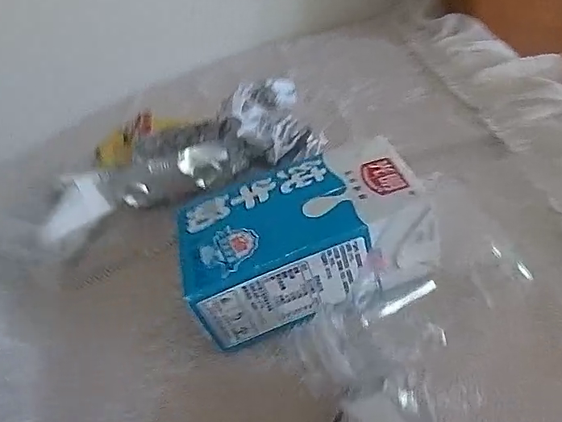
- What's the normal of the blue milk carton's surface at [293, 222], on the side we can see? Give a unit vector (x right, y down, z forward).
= x=-0.27, y=-0.73, z=-0.63
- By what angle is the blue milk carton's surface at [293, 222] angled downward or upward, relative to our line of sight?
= Up by 48°.
